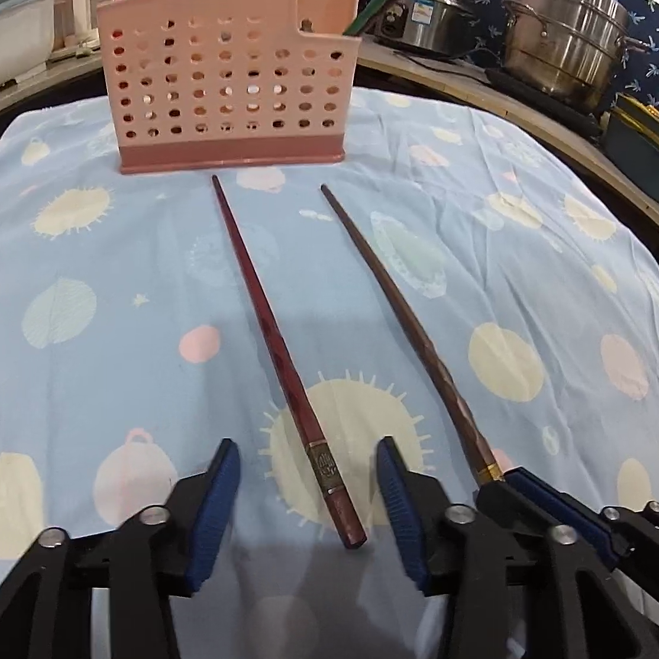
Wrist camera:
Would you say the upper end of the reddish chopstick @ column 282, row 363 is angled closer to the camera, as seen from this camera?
No.
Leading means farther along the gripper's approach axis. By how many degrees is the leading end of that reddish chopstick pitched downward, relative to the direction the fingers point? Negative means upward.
-40
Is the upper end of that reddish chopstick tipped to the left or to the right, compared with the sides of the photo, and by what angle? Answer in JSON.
{"direction": "left", "degrees": 21}
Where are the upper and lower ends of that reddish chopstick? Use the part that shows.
column 213, row 175 and column 357, row 548
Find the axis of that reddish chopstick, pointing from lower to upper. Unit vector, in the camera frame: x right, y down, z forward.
(-0.37, -0.75, 0.55)
